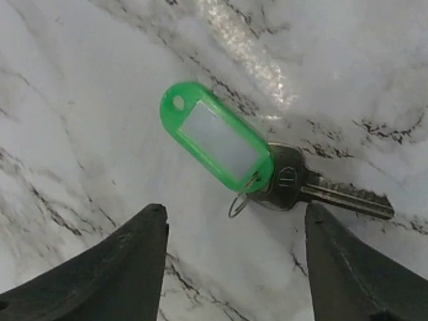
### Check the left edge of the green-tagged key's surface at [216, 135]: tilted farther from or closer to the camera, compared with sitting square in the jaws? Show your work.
Normal (right, down, forward): (-0.40, 0.25, -0.88)
Line between the fingertips: (1.00, -0.01, -0.08)
Result: Farther

